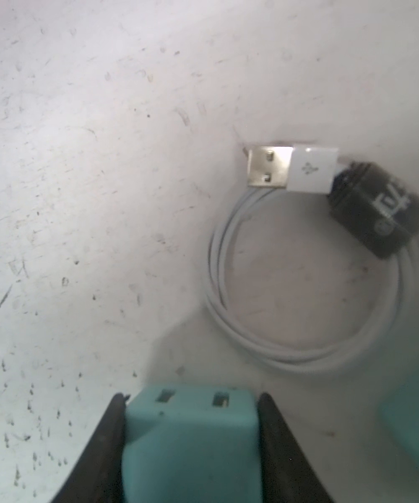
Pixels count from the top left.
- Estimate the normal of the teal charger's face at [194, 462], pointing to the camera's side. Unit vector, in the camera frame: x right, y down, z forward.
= x=-0.02, y=-0.09, z=-1.00
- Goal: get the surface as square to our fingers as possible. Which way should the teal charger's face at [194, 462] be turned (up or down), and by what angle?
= turn it down by 32 degrees
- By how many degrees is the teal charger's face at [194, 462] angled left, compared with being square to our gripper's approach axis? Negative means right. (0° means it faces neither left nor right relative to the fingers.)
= 5
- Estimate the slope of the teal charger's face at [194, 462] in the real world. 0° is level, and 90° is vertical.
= 9 degrees
